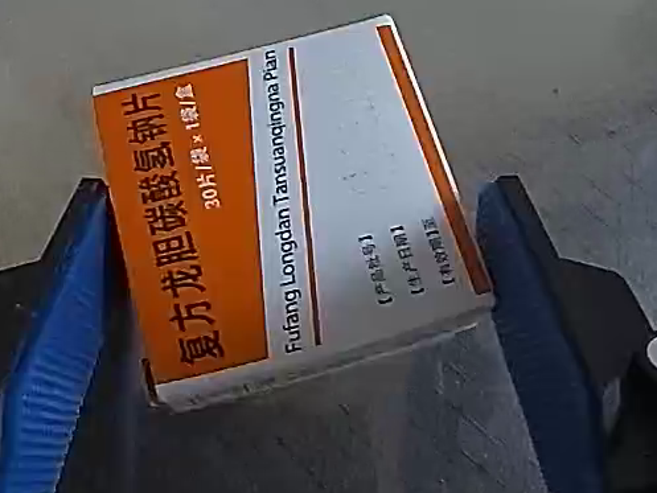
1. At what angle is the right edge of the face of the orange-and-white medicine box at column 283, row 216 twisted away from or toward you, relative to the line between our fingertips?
away from me by 1 degree
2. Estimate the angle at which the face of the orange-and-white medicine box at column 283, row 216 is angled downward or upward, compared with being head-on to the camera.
upward by 16 degrees
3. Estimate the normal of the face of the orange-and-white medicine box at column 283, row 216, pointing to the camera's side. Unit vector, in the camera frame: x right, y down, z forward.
[0.07, -0.25, -0.97]
